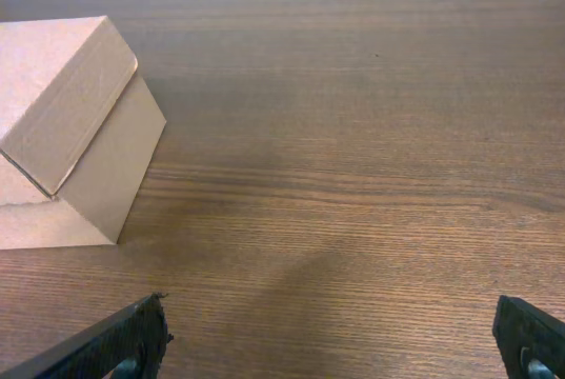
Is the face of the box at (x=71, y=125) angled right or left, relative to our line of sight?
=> Right.
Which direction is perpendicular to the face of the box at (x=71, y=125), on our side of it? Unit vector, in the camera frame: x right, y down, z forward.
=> (0.98, -0.02, -0.19)
